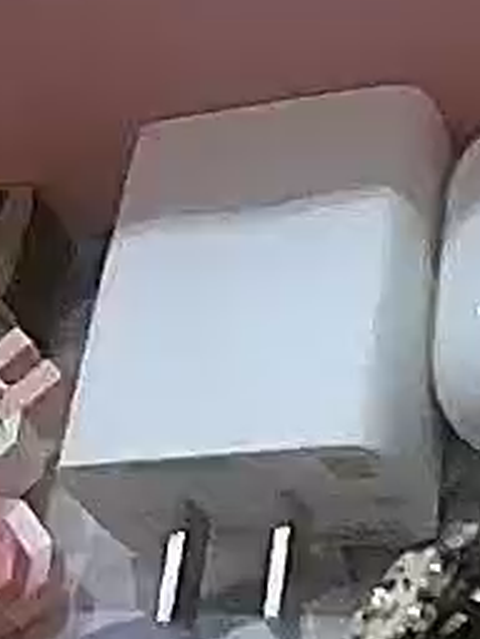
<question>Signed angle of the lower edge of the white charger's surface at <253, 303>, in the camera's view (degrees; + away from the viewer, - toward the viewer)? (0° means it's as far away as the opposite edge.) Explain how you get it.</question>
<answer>Normal (right, down, forward): [-0.39, -0.55, -0.74]
Result: -37</answer>
